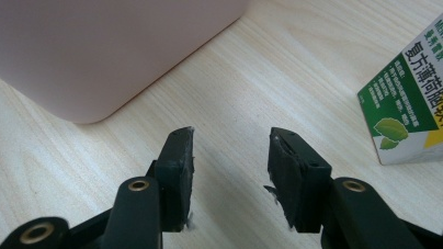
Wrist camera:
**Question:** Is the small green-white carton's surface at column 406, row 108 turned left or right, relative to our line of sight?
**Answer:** left

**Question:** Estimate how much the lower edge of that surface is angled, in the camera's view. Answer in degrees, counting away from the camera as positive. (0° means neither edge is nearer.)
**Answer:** 4

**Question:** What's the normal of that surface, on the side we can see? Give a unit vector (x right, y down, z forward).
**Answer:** [-0.99, 0.07, -0.10]

